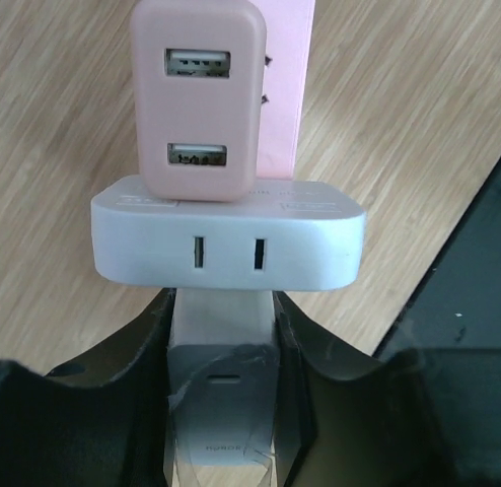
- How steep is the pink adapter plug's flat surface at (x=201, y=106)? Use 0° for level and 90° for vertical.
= 22°
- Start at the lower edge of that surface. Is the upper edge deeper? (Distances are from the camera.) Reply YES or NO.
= NO
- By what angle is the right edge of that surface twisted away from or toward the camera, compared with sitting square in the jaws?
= toward by 2°
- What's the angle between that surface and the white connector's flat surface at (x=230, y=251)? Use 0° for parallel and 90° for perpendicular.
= 10°
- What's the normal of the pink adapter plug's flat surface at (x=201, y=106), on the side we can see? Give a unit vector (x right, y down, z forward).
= [0.02, 0.46, -0.89]
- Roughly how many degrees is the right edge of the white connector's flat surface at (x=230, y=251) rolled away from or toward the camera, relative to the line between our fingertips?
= 0°
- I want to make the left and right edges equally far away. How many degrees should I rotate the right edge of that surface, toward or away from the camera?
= 0°
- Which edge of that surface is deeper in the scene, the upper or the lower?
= lower
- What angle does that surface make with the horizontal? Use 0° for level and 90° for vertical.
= 14°
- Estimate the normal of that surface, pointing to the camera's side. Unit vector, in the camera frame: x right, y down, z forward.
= [0.05, 0.30, -0.95]
